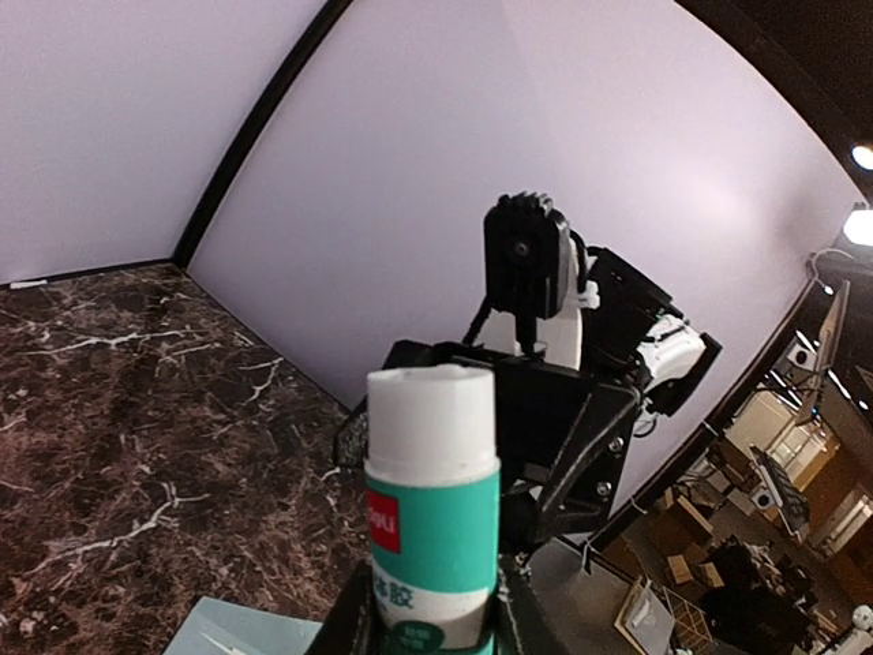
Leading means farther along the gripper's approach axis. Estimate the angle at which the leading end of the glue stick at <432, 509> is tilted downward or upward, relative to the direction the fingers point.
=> Up by 67°
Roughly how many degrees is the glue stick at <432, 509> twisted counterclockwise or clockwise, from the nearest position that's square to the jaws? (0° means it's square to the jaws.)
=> CW by 1°
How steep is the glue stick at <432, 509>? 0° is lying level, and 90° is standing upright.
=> 50°
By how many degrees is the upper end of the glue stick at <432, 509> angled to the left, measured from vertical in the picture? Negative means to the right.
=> 0
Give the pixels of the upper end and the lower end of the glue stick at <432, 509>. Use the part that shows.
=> <431, 365> and <433, 654>
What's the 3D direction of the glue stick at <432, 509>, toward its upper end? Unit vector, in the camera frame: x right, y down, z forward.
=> (-0.01, -1.00, 0.00)
